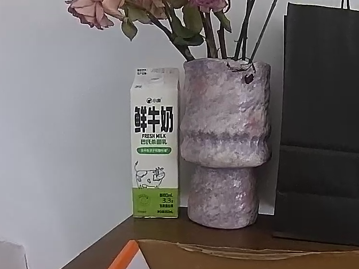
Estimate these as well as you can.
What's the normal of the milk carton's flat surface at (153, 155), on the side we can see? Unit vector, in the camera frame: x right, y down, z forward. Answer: (-0.07, 0.08, -0.99)
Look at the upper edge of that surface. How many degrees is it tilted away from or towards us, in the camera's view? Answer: 8° towards
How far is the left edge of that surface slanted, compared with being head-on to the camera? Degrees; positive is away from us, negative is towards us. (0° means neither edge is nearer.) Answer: 8
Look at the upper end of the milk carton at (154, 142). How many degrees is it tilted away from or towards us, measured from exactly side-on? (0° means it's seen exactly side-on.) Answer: 6° towards
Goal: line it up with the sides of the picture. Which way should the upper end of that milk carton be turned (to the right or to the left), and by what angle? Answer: 0°
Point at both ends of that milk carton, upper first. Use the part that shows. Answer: (155, 68) and (155, 217)
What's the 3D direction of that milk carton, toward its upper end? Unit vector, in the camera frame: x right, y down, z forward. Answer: (0.01, -1.00, -0.08)
